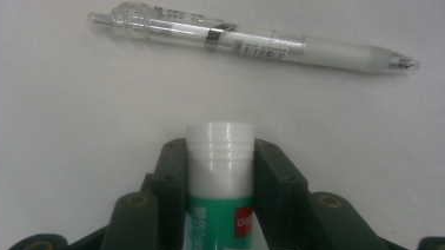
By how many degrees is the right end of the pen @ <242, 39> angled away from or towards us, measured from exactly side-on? Away from us by 9 degrees.
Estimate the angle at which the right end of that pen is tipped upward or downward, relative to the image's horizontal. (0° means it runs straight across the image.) Downward by 9 degrees.
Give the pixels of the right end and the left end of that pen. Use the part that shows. <417, 67> and <88, 15>
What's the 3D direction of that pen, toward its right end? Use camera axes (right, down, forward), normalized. [0.98, 0.16, 0.10]
